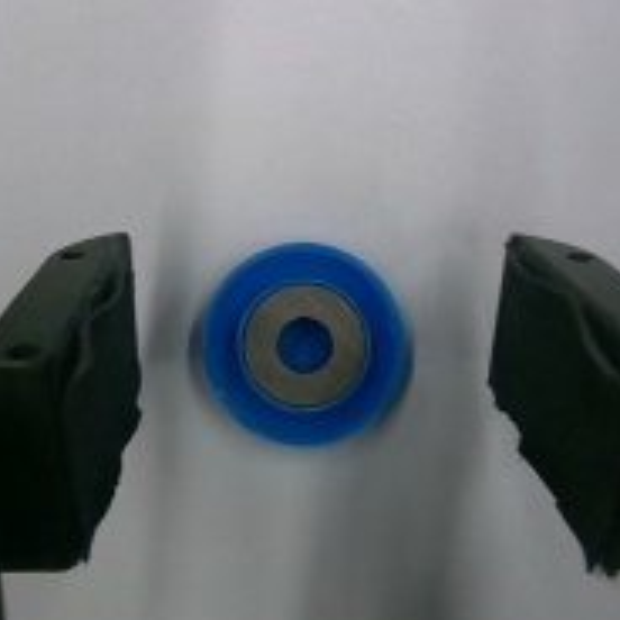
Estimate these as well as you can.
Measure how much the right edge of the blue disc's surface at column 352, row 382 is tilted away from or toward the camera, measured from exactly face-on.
Away by 8 degrees.
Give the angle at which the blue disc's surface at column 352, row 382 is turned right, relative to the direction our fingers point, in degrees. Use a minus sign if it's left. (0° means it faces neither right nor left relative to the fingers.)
2
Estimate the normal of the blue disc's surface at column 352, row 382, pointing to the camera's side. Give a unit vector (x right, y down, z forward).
[0.09, 0.03, -1.00]
